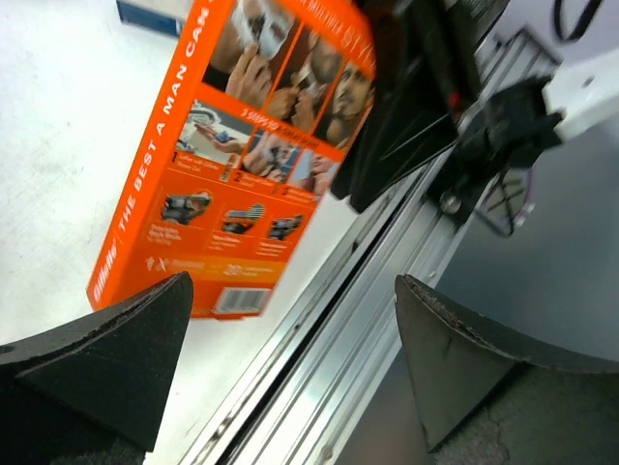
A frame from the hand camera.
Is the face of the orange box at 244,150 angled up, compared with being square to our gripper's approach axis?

yes

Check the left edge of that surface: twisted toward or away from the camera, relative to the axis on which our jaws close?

toward

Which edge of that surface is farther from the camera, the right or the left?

right

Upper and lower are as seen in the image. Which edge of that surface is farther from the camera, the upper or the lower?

lower

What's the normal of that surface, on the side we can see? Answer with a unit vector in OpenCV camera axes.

x=0.53, y=0.52, z=-0.66

